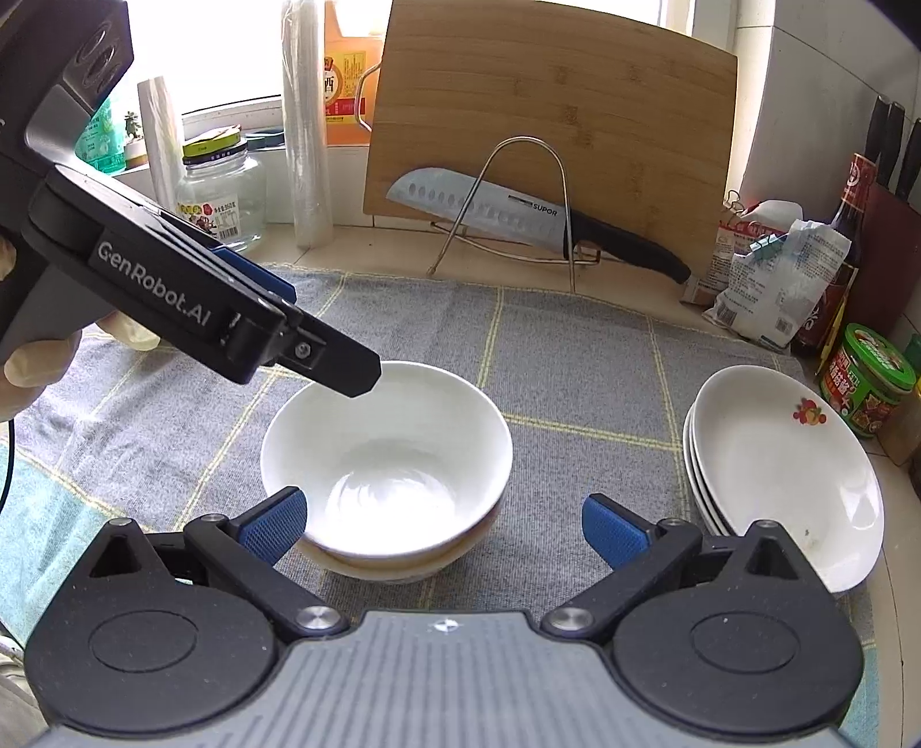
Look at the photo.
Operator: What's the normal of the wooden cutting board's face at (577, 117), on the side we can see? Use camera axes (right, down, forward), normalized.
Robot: (-0.16, 0.37, -0.91)
